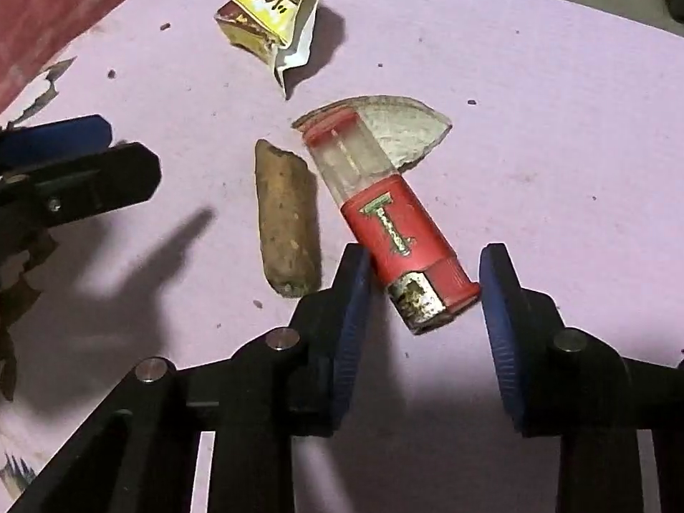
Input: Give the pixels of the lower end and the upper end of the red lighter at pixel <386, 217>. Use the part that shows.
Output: <453, 316> and <322, 117>
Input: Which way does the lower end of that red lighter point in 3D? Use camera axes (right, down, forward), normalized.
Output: (0.42, 0.77, -0.48)
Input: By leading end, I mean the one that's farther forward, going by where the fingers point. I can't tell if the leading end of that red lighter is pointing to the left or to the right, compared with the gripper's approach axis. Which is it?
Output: Left.
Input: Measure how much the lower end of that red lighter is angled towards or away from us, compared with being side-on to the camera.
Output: Towards by 32°.
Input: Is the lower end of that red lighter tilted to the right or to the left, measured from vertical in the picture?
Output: Right.
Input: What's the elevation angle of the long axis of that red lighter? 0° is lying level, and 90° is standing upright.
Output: 1°.
